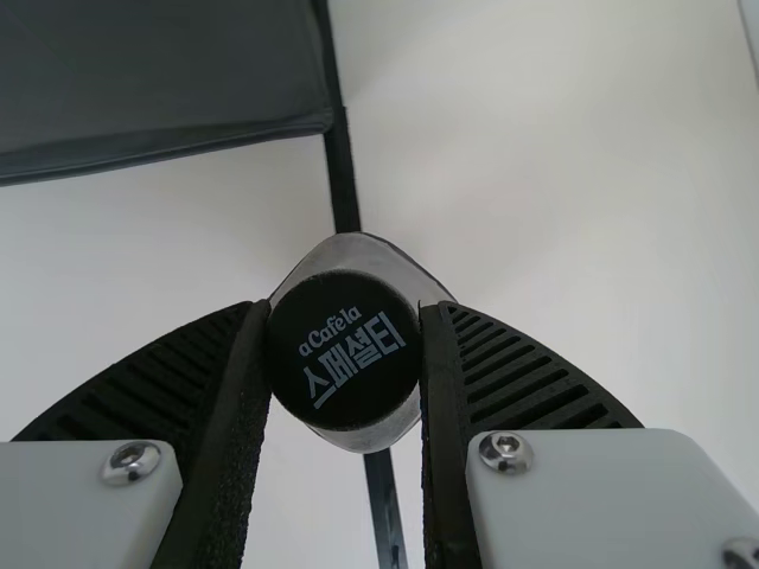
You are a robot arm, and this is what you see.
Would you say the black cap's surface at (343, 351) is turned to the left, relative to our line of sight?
Yes.
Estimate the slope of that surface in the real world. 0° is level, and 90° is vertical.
9°.
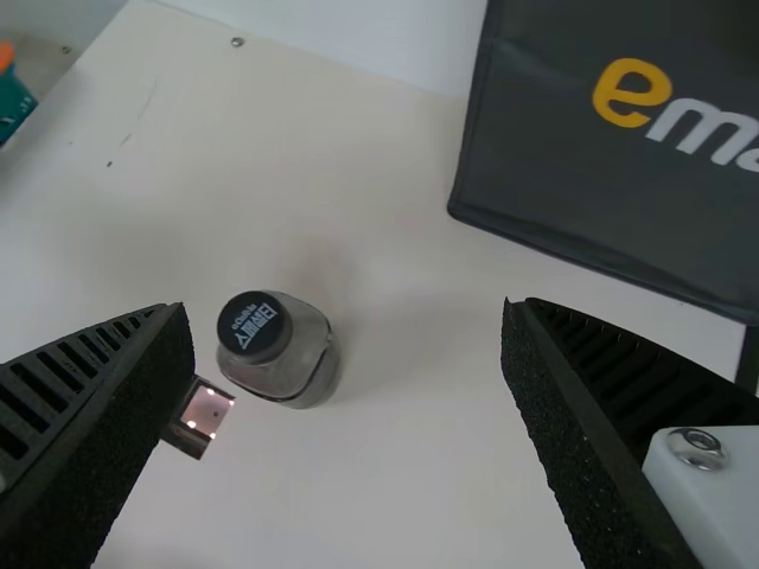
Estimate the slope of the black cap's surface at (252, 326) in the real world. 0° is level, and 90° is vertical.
2°.
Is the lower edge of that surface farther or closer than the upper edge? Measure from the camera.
Closer.
